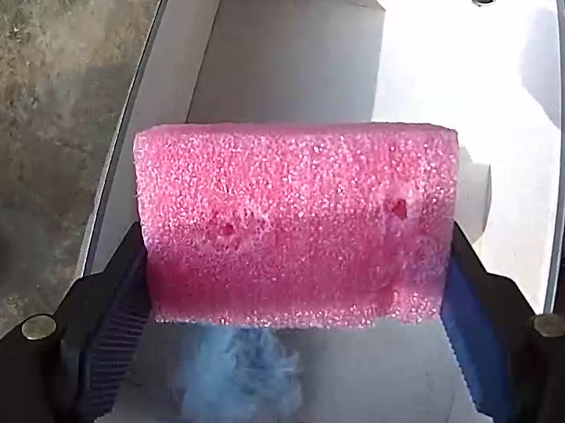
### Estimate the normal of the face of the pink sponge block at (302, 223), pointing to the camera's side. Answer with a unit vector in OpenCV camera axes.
x=-0.03, y=0.27, z=-0.96

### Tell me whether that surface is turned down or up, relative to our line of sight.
Down.

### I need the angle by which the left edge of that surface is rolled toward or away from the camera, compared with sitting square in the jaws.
Away by 1°.

